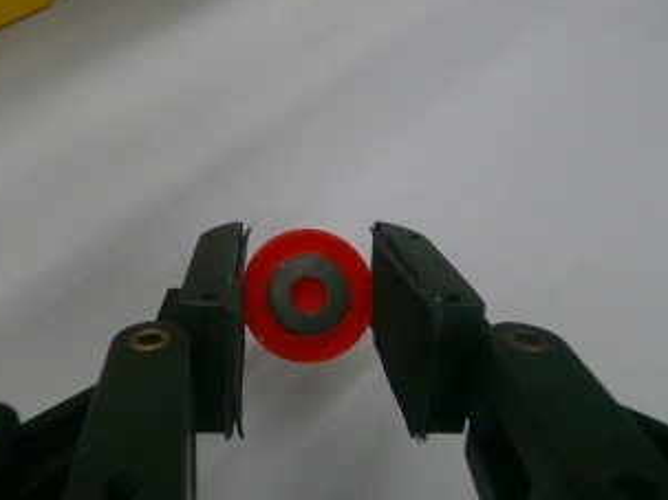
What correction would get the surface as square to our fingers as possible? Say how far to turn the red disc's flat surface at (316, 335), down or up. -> turn it 22° down
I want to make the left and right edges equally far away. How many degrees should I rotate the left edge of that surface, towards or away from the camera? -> turn it 6° away from the camera
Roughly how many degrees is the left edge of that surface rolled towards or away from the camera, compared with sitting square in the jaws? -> 1° away
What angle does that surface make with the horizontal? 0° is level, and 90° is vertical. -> 23°
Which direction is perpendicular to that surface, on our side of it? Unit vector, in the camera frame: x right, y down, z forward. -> x=0.14, y=-0.05, z=-0.99
